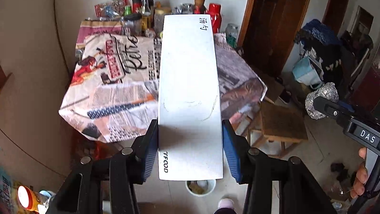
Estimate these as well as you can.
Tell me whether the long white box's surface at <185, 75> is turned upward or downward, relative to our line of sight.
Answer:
upward
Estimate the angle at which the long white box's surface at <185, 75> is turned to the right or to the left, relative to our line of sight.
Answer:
to the left by 3°
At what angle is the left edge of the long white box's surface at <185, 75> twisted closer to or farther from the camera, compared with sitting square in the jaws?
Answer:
farther from the camera by 2°
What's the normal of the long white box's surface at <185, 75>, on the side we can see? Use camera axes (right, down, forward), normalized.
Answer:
[-0.02, -0.10, -0.99]
